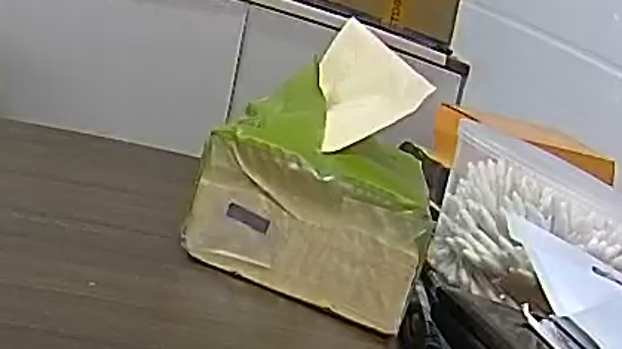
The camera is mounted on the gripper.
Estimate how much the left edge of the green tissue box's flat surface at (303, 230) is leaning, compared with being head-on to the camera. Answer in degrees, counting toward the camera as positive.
-2
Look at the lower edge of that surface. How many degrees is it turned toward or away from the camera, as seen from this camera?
6 degrees away
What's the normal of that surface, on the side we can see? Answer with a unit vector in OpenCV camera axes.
x=-0.03, y=0.06, z=-1.00
